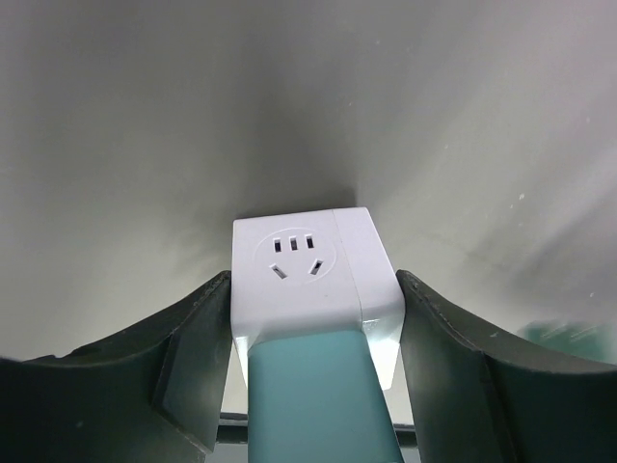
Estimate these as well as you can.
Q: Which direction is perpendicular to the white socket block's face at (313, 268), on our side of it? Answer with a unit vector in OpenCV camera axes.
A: x=0.01, y=-0.73, z=-0.68
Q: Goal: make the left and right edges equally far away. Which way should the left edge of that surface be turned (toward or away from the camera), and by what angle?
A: Turn it 2 degrees away from the camera.
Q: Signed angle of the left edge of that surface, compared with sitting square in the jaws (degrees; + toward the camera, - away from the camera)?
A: 2
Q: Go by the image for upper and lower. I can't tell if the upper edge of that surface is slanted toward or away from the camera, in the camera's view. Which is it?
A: Away.
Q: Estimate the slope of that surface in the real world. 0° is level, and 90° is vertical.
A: 86 degrees.
